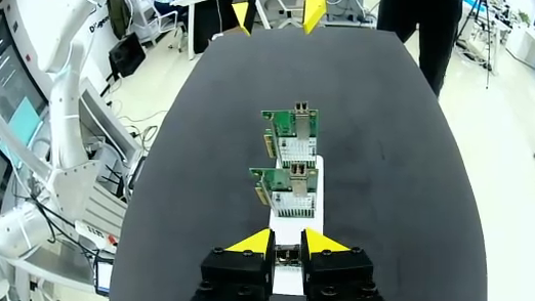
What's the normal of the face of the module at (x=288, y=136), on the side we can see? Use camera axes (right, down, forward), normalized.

(-0.15, 0.78, -0.60)

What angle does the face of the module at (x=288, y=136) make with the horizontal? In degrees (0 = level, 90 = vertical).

86 degrees

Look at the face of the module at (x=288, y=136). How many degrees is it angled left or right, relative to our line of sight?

8 degrees left

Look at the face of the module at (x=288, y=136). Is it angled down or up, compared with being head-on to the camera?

down

